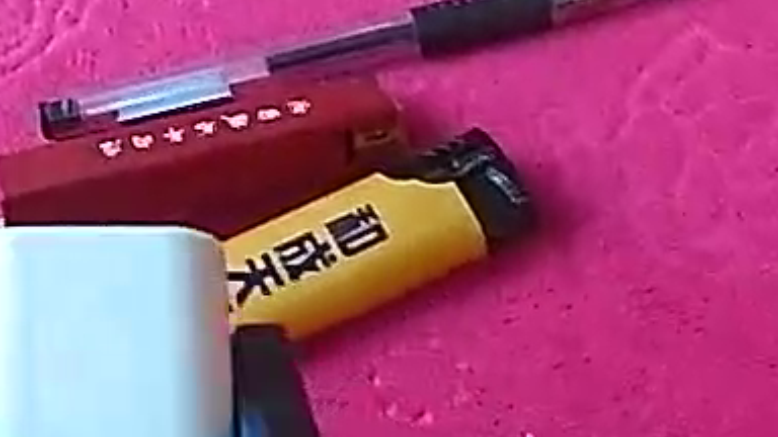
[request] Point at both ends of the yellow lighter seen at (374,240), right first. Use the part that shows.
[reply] (519,168) and (227,309)
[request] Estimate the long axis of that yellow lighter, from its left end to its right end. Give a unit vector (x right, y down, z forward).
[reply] (0.88, -0.42, 0.25)
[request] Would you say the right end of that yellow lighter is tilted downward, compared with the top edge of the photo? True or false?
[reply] false
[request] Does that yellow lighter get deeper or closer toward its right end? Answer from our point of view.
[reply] deeper
